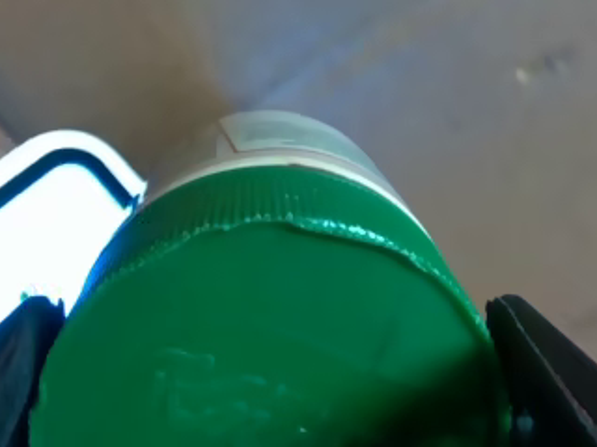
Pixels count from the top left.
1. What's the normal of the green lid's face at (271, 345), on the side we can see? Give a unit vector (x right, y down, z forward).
(0.11, 0.35, -0.93)
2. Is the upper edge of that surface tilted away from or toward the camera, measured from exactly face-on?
toward
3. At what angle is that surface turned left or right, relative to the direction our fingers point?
6 degrees right
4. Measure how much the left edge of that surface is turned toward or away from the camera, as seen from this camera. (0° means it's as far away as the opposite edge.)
5 degrees toward
